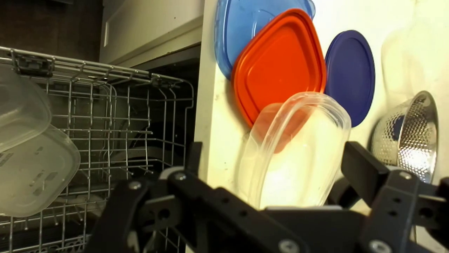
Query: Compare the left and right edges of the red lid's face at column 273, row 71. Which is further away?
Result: Right
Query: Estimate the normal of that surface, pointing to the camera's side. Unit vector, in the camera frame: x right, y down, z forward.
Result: (0.61, 0.16, -0.78)
